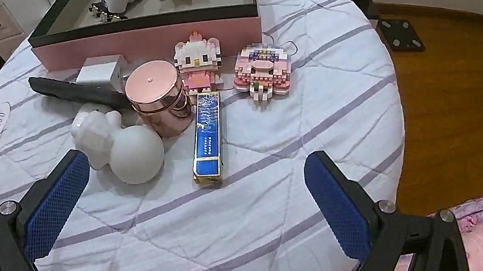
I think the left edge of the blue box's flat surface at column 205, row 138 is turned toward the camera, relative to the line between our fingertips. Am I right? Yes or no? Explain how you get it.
Normal (right, down, forward): [0.00, -0.47, -0.88]
Line between the fingertips: [0.98, -0.02, 0.18]
Result: No

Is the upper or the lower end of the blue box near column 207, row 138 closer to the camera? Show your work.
Ends: upper column 207, row 90; lower column 207, row 186
Axis, lower to upper (right, down, forward): [-0.07, -0.88, 0.47]
Result: Lower

